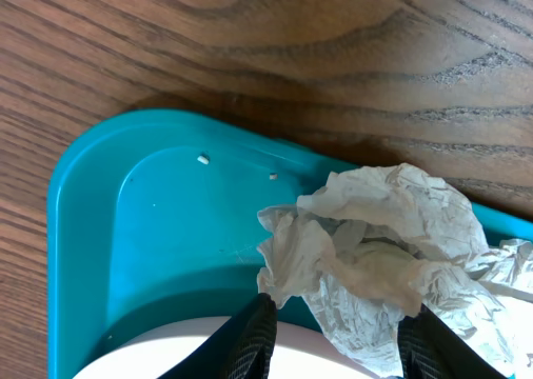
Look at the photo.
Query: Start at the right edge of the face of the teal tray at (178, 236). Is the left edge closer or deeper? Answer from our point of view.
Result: deeper
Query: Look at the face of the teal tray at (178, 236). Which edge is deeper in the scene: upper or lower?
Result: the lower edge
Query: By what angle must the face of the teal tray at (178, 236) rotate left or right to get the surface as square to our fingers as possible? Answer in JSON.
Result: {"turn": "right", "degrees": 3}
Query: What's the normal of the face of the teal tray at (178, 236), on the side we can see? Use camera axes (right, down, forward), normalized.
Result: x=-0.24, y=0.38, z=-0.89
